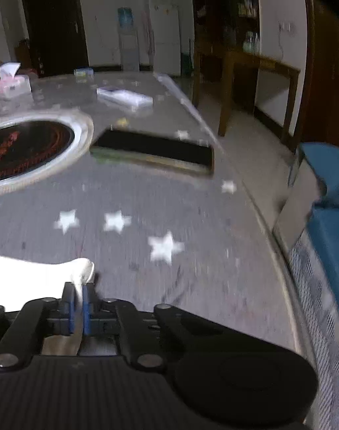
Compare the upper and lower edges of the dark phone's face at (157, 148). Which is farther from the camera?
The upper edge
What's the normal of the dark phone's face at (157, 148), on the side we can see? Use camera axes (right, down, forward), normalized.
x=0.14, y=-0.72, z=-0.68
